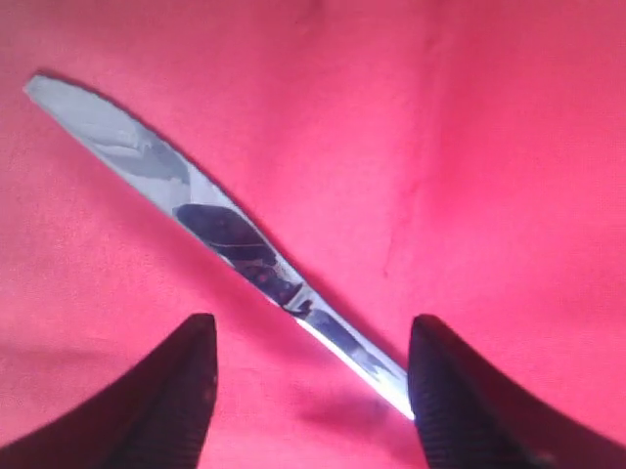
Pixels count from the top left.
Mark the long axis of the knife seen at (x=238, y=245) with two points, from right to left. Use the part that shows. (x=419, y=410) and (x=42, y=68)
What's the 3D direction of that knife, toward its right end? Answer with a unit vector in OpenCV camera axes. (0.73, 0.67, 0.10)
